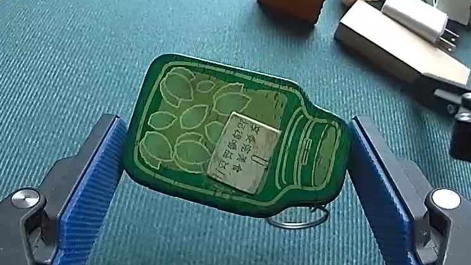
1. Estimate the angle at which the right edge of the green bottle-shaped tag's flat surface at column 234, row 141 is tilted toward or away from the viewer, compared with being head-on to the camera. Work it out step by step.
Normal (right, down, forward): [-0.02, -0.13, -0.99]
Result: 1 deg toward the viewer.
